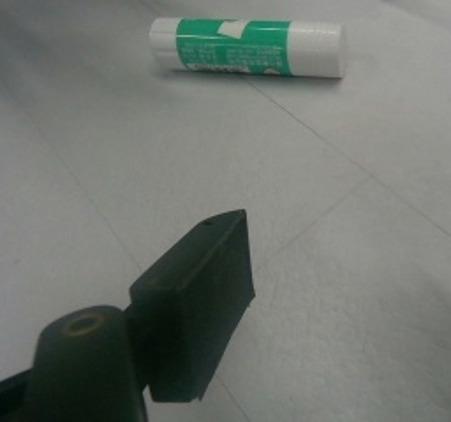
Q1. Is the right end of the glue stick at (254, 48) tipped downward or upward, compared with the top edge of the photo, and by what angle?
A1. 3° downward.

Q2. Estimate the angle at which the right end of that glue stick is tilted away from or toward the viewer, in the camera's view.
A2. 22° toward the viewer.

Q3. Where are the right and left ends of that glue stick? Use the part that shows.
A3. (346, 52) and (150, 43)

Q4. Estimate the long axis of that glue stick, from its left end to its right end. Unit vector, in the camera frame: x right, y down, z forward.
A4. [0.91, 0.09, -0.41]

